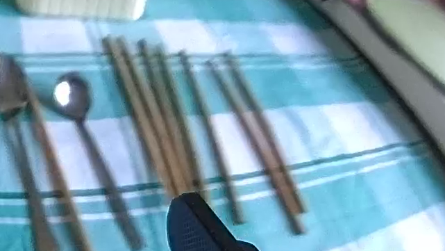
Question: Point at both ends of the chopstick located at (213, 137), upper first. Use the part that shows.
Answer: (180, 51) and (239, 224)

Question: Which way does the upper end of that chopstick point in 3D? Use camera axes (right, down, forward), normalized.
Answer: (-0.30, -0.71, 0.64)

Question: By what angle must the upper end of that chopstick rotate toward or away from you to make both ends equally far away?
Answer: turn it 41° toward me

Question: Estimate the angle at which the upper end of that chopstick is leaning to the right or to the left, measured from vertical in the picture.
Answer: 19° to the left

